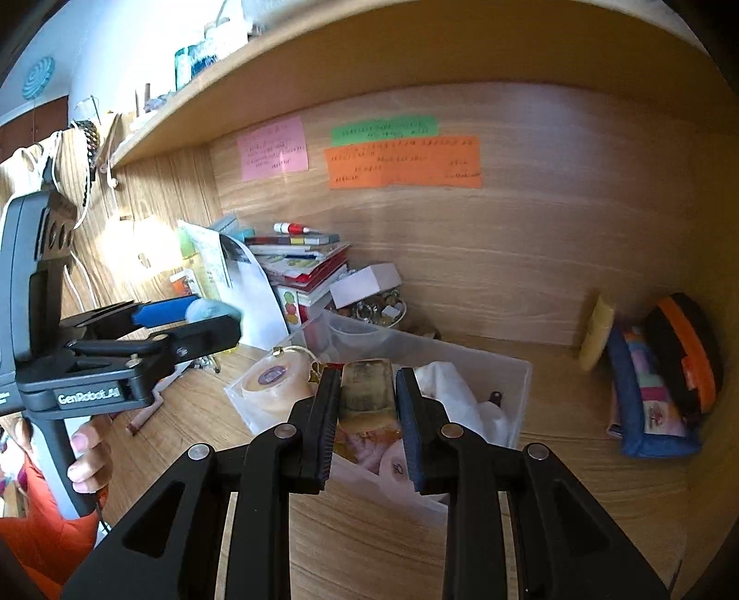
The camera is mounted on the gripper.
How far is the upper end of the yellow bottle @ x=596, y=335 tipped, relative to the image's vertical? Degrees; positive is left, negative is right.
-17
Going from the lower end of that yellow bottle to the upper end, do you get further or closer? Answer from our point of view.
Closer.
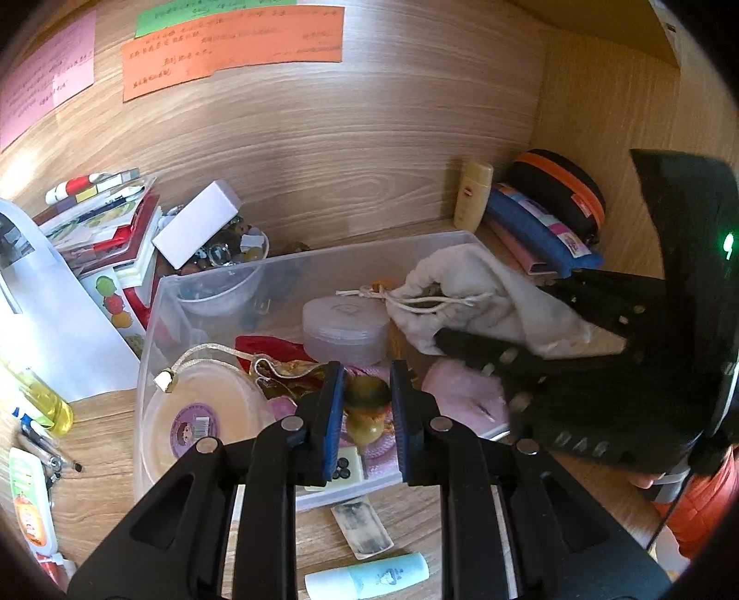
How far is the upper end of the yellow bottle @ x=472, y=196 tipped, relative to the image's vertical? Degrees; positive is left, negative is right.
-15
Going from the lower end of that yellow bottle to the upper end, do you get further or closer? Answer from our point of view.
Closer.
